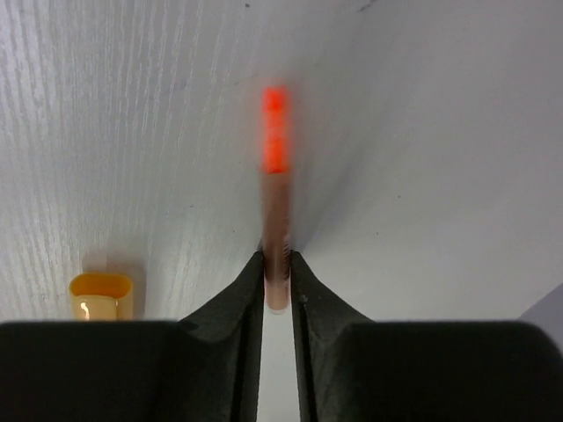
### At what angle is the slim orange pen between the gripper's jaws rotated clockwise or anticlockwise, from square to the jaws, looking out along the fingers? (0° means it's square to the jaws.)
1 degree clockwise

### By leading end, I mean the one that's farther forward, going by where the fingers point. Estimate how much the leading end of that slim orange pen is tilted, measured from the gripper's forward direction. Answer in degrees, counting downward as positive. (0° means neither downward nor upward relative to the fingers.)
-74

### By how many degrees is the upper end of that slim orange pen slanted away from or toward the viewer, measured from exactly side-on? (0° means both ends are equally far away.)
36 degrees toward

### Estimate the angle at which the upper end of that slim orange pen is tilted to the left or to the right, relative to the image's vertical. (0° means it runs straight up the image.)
0 degrees

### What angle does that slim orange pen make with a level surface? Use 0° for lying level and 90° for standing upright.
6 degrees

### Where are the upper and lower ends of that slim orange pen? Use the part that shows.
(275,86) and (276,312)

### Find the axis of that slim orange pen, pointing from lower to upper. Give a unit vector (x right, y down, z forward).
(0.01, -0.83, -0.55)

